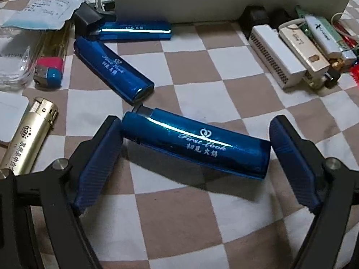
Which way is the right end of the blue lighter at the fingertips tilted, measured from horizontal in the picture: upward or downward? downward
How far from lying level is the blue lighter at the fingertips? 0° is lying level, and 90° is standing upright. 1°
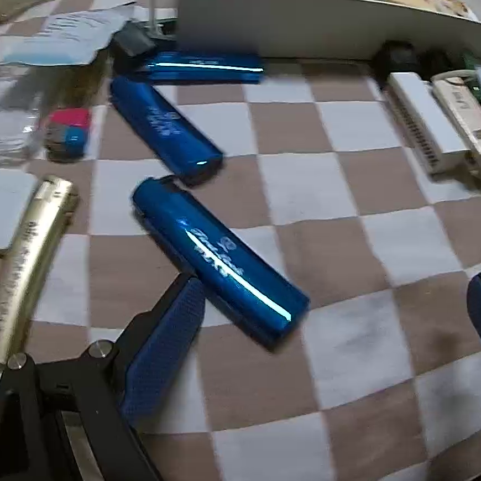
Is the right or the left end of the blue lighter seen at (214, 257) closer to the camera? the right end
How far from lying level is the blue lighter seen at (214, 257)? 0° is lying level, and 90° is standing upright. 2°
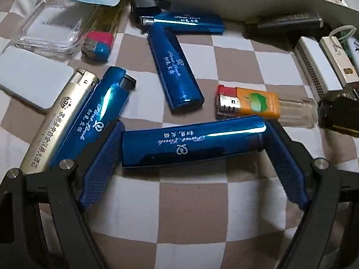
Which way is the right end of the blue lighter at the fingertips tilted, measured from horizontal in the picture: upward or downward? upward
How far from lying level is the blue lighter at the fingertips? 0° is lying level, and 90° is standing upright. 7°
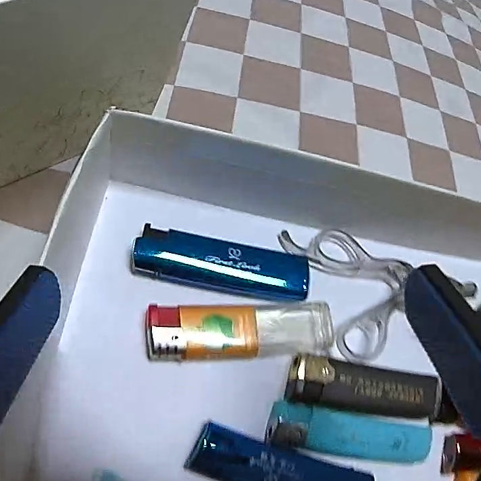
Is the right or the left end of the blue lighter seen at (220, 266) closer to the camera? the left end
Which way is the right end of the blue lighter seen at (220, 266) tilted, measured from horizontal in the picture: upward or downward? downward
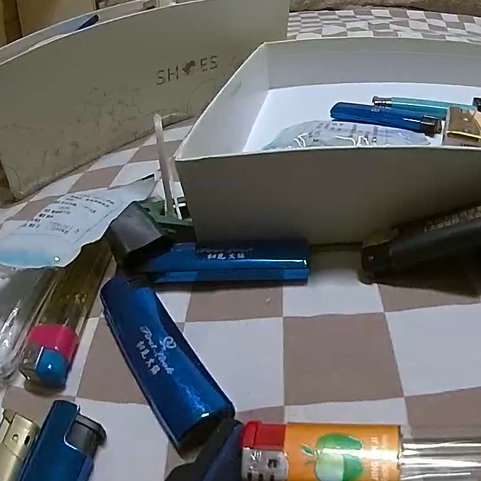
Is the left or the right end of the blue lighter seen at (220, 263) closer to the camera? the right end
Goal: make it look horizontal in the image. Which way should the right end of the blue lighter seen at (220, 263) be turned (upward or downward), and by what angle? turn it 2° downward
